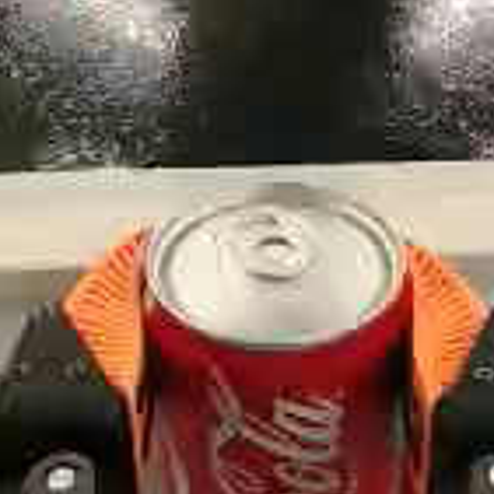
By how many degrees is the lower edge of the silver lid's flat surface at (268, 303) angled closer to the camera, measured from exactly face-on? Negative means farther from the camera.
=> 43
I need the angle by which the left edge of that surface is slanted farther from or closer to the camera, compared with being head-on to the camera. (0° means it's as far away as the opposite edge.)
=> 1° farther from the camera.
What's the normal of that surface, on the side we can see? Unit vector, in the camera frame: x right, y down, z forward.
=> (-0.03, -0.73, -0.69)
